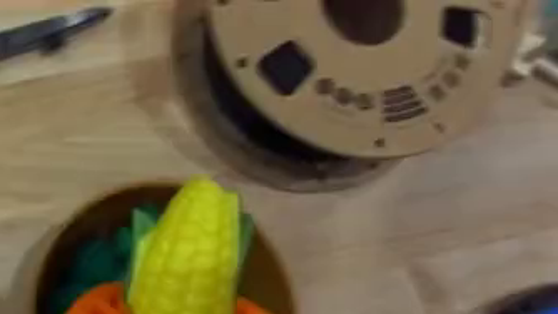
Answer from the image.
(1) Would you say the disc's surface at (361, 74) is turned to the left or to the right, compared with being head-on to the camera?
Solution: right
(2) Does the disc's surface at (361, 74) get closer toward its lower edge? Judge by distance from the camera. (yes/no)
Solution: yes
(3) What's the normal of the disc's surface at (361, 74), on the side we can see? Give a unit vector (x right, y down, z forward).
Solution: (0.45, -0.45, -0.77)
